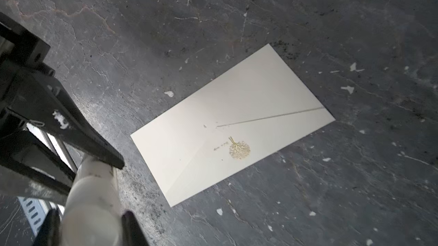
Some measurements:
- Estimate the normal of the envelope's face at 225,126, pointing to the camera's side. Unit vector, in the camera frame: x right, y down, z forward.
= [0.09, 0.01, -1.00]
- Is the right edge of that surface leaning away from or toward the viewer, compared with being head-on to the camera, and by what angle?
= Away by 6°.
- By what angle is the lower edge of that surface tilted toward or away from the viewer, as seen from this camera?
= Away by 1°.
